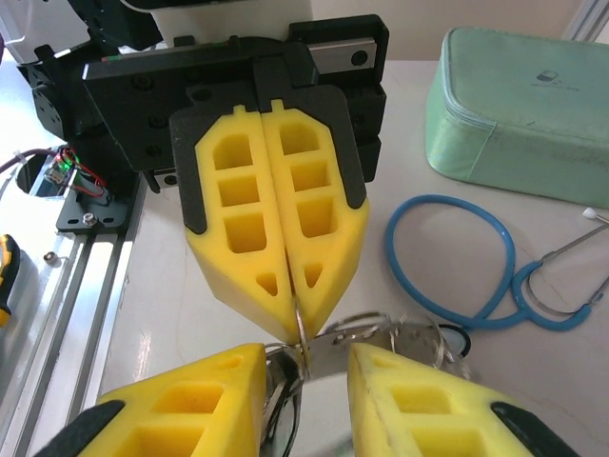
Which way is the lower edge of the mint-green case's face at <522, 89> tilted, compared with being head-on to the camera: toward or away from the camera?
toward
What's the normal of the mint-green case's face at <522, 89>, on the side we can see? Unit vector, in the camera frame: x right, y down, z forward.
x=0.05, y=-0.61, z=-0.79
